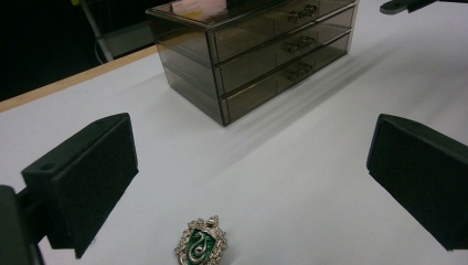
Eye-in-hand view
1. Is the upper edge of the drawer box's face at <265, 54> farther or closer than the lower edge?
Closer.
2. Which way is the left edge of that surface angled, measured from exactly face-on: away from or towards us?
Towards.
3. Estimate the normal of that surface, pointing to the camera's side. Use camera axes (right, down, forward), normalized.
x=0.61, y=0.43, z=-0.67
